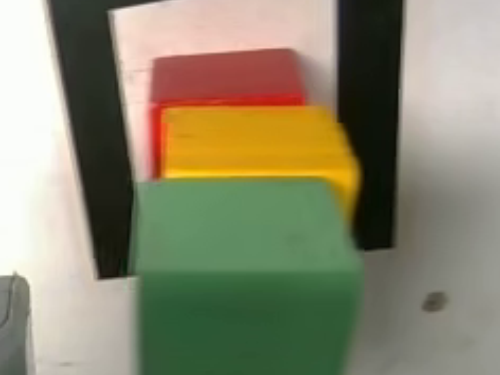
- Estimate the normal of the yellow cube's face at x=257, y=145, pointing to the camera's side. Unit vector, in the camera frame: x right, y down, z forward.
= [0.07, -0.92, -0.39]
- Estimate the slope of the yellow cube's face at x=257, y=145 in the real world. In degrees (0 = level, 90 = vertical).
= 89 deg.
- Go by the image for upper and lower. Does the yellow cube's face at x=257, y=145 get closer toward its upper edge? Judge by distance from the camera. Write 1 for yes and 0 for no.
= 0
